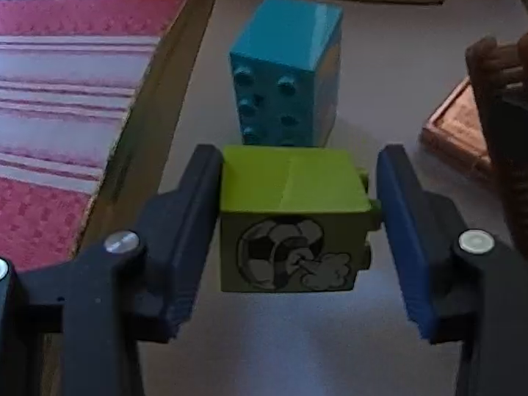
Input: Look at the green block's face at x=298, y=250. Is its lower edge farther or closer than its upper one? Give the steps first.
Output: Normal (right, down, forward): x=-0.01, y=0.55, z=-0.84
Result: Farther.
